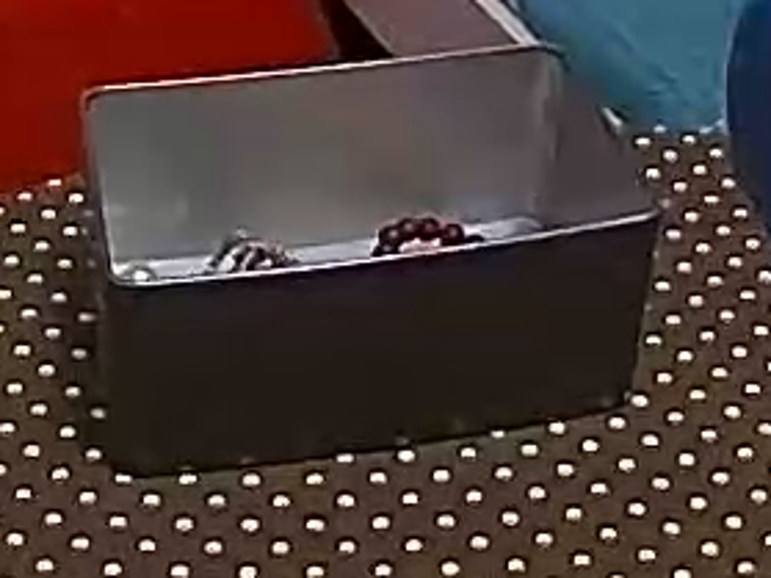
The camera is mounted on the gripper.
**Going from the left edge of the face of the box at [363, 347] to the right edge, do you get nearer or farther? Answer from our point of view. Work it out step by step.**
Normal (right, down, forward): [0.24, 0.62, -0.75]
Result: farther

